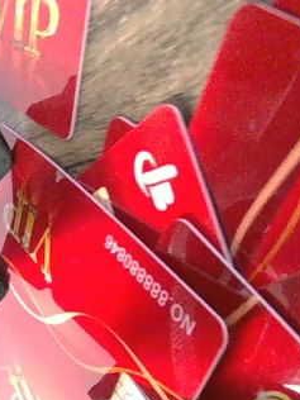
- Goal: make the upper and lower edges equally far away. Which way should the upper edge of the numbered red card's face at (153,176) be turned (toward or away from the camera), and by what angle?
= Turn it away from the camera by 8°.
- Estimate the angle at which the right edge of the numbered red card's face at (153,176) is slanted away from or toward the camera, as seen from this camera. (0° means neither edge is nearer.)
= Toward the camera by 46°.
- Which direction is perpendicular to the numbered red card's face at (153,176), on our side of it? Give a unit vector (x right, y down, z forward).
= x=-0.72, y=0.13, z=-0.68
